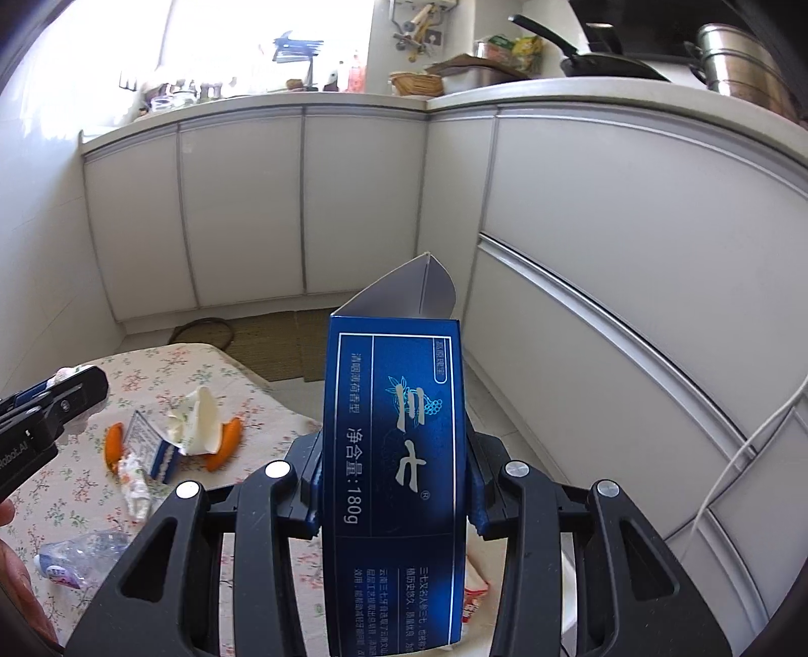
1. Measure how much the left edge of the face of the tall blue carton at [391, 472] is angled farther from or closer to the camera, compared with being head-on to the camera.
4° closer
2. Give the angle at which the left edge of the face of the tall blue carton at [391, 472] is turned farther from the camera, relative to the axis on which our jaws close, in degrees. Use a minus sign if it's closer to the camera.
-5
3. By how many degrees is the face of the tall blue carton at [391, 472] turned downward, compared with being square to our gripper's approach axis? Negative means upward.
-33
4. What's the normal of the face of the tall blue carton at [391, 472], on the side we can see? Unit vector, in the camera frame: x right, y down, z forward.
x=0.11, y=-0.33, z=-0.94
